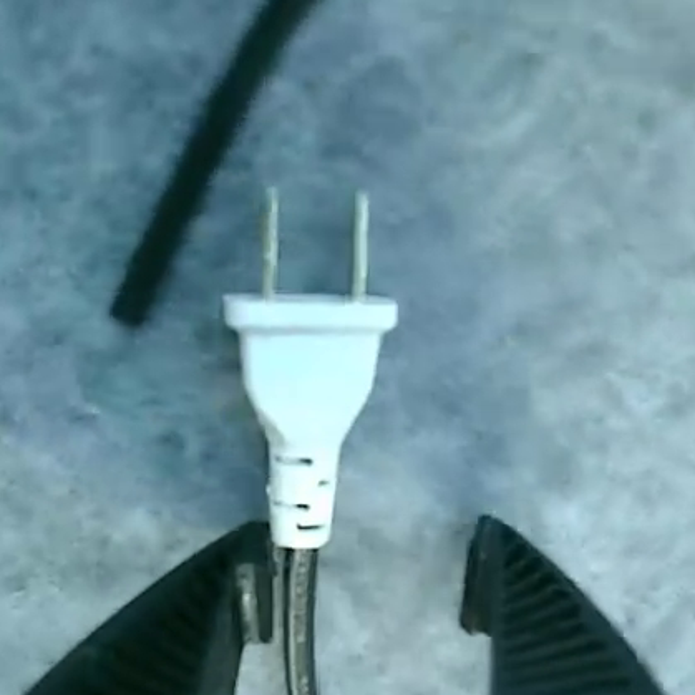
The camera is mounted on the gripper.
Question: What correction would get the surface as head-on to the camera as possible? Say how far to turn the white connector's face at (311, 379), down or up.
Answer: turn it 19° up

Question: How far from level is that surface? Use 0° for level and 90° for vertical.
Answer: 2°

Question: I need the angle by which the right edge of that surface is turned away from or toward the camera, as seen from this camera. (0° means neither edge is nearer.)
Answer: 3° away from the camera

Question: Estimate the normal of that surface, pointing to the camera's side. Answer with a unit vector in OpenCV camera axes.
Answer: x=0.10, y=0.28, z=-0.95

